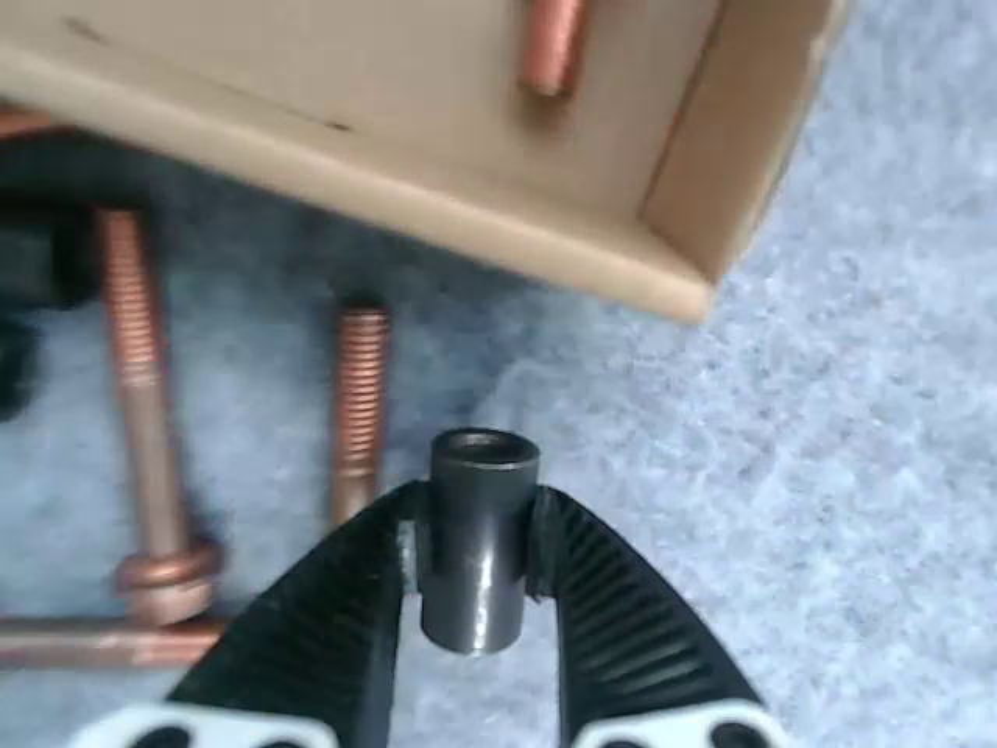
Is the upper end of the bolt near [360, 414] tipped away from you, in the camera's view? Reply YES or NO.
NO
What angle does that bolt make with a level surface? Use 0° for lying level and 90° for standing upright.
3°
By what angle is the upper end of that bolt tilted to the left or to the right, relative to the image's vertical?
5° right
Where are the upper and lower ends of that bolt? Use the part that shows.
[369, 305] and [350, 526]
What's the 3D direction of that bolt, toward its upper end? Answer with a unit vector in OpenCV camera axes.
(0.13, -0.96, -0.25)
